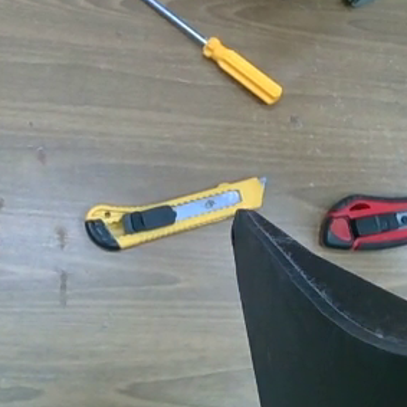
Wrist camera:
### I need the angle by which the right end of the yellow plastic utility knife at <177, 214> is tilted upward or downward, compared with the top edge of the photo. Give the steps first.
Ends: right <268, 190>; left <88, 237>
Result: 15° up

